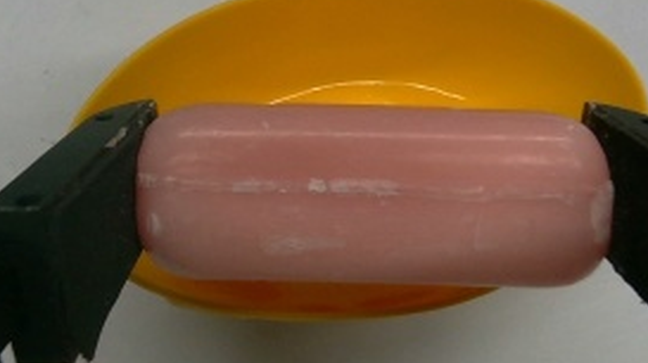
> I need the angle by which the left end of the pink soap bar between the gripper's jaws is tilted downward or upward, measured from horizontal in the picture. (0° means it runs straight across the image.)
Up by 1 degree
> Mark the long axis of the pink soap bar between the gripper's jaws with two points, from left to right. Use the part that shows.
[136, 194] and [612, 203]
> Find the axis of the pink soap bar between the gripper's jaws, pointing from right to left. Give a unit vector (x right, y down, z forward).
x=-1.00, y=-0.02, z=-0.01
